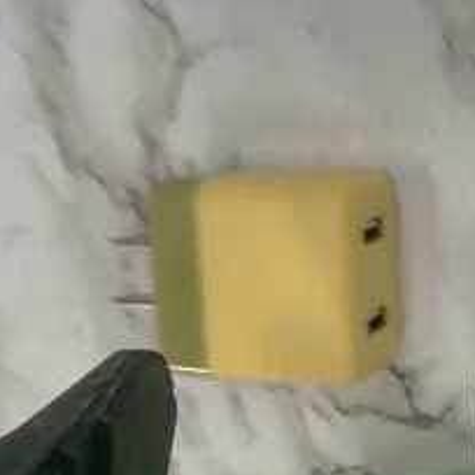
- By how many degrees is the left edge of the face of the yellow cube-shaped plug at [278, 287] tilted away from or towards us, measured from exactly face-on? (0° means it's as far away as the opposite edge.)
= 22 deg away
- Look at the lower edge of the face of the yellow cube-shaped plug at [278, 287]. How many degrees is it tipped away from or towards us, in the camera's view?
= 11 deg away
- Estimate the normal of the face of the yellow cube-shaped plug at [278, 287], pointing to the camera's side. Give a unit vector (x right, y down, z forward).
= (-0.40, 0.13, -0.91)
